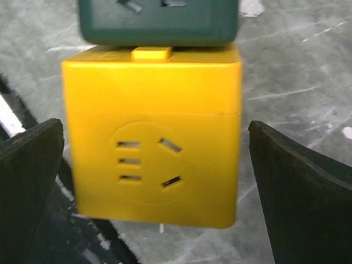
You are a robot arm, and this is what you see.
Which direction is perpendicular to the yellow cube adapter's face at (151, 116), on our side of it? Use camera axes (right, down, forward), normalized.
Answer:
x=-0.14, y=0.37, z=-0.92
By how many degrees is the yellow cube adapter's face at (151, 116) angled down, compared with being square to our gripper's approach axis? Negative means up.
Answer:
-36
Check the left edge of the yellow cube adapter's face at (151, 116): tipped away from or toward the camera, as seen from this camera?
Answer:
Away from the camera
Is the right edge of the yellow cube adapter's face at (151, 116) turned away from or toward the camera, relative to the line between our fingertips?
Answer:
Toward the camera
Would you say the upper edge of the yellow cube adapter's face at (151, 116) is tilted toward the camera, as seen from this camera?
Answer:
Yes
